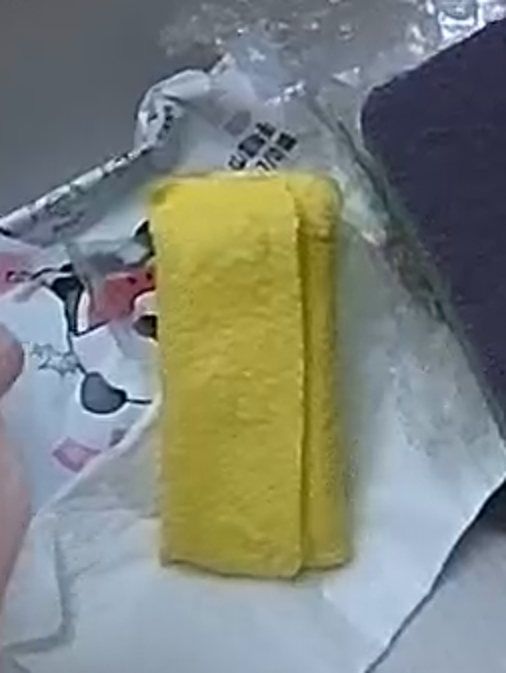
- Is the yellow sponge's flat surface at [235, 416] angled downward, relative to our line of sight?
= Yes.
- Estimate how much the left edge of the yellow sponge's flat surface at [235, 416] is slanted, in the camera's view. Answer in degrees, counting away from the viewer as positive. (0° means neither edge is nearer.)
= 11
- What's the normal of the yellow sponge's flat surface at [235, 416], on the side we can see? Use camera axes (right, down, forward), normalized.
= (-0.17, 0.31, -0.94)
